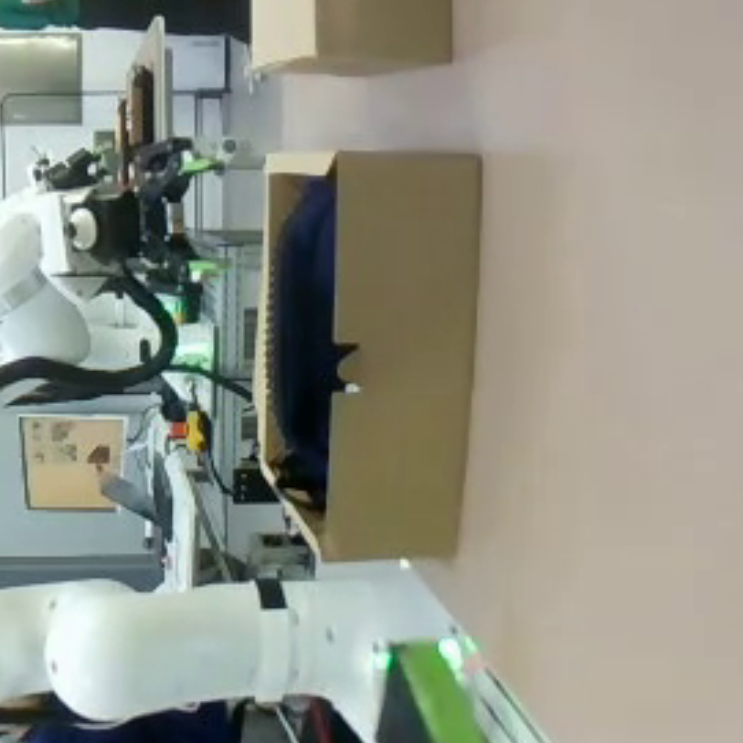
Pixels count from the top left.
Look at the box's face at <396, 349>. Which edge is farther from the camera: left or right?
Right
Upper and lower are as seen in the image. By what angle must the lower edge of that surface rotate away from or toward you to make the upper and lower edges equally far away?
Turn it toward me by 13 degrees
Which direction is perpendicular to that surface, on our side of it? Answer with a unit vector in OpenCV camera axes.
(0.30, 0.23, -0.93)
